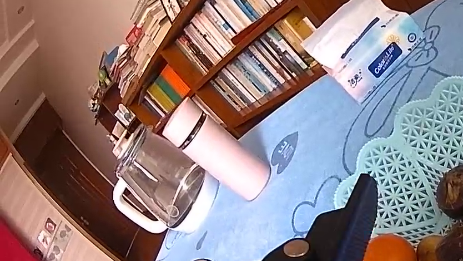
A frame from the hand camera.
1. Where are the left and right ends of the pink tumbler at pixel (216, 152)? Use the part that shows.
(174, 110) and (261, 190)
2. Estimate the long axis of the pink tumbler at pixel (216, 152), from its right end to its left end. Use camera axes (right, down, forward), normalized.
[-0.72, -0.65, -0.23]
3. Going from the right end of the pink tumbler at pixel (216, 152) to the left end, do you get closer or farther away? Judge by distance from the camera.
Closer.
